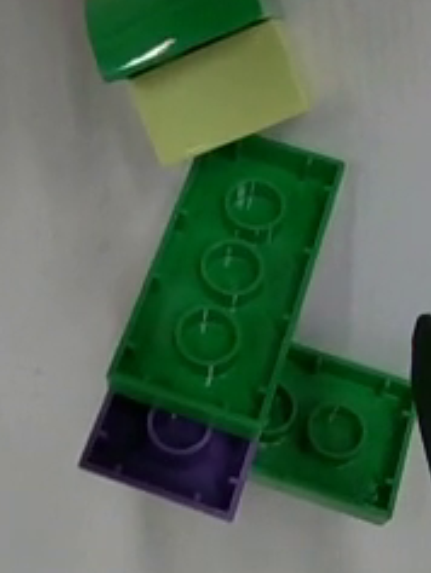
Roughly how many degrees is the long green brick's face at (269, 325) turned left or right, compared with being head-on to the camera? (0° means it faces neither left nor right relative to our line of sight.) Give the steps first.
Normal (right, down, forward): (0.00, -0.31, -0.95)
Result: 3 deg right
